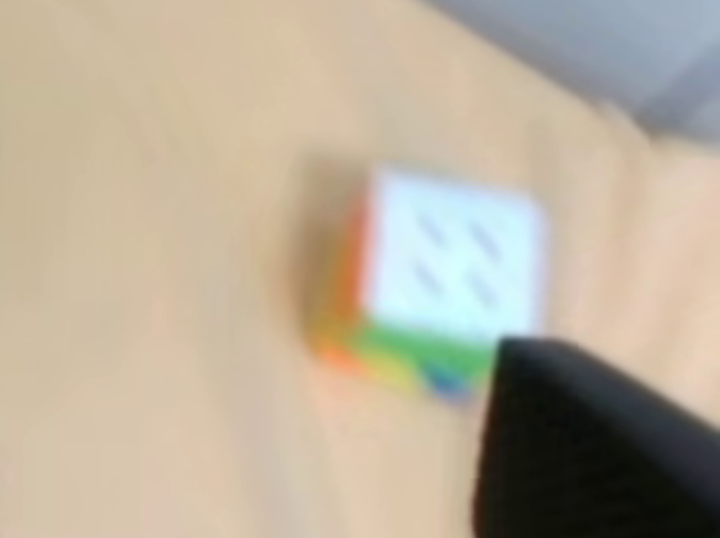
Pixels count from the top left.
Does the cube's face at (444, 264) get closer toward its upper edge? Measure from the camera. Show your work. Normal (right, down, forward): (0.29, -0.37, -0.88)
Result: no
